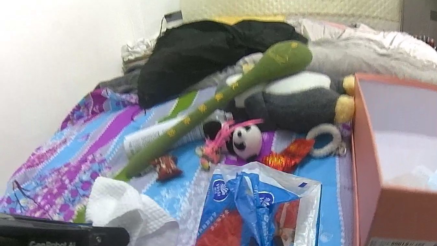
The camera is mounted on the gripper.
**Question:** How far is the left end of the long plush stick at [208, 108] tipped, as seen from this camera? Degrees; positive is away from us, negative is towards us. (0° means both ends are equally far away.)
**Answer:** -5

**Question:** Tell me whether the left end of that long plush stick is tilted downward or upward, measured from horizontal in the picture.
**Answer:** Down.

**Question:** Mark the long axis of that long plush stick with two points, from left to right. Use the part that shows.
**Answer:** [118, 182] and [307, 46]

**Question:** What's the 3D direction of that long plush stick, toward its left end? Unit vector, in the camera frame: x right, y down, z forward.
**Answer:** [-0.81, 0.59, -0.07]

